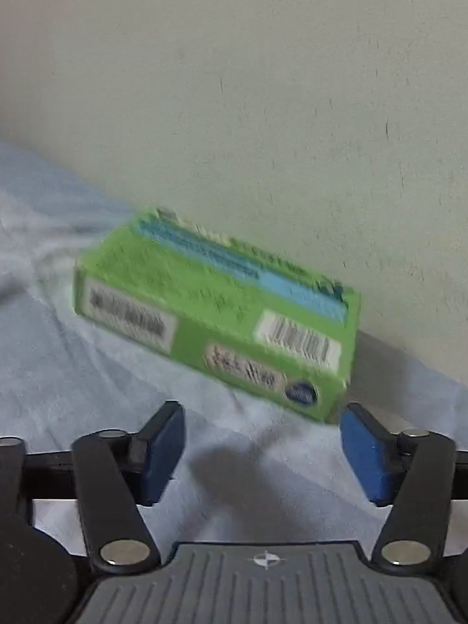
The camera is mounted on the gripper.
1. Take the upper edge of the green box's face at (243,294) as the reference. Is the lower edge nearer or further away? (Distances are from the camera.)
Nearer.
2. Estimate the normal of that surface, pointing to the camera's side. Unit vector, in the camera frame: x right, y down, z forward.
[0.28, -0.75, -0.59]
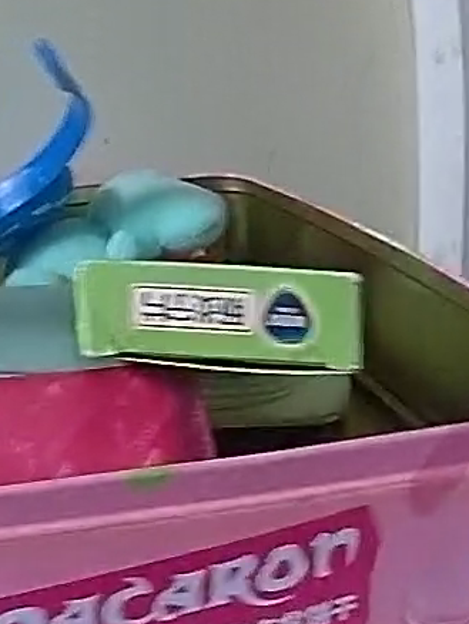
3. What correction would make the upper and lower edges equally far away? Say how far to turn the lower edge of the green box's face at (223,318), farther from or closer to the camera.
Turn it 3 degrees farther from the camera.
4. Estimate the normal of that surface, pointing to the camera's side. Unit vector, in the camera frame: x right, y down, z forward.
[0.19, -0.05, -0.98]
